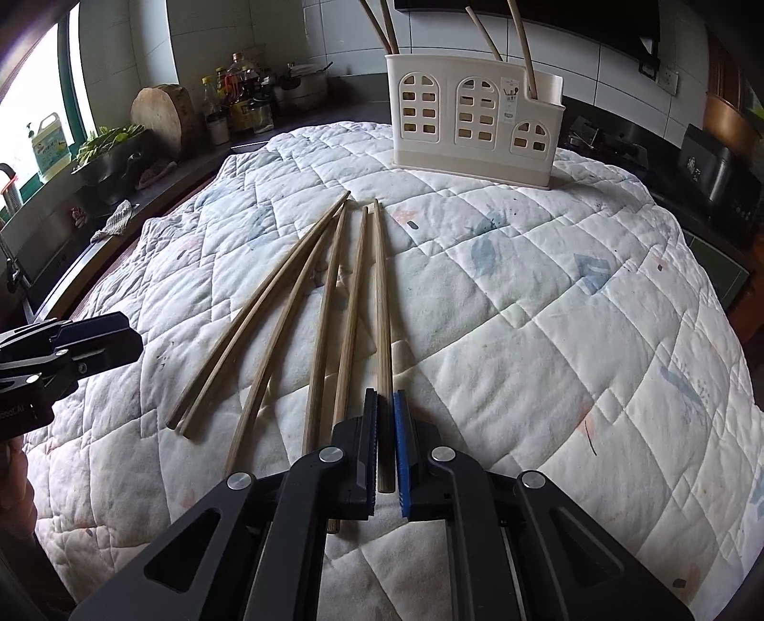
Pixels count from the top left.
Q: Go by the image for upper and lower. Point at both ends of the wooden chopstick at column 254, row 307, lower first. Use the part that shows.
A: column 175, row 432 and column 350, row 192
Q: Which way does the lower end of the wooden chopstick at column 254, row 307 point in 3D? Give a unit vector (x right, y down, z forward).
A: (-0.34, 0.73, -0.60)
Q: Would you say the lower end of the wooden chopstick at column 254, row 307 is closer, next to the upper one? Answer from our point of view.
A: yes
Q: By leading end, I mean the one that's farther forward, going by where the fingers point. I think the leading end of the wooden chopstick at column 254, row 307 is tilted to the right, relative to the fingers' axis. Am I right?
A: yes
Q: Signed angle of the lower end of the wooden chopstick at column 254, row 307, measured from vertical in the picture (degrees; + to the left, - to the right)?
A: 36
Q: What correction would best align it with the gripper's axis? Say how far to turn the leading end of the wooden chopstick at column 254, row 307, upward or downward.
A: turn it down by 39°
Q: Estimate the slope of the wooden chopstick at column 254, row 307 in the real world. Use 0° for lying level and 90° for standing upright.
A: 1°
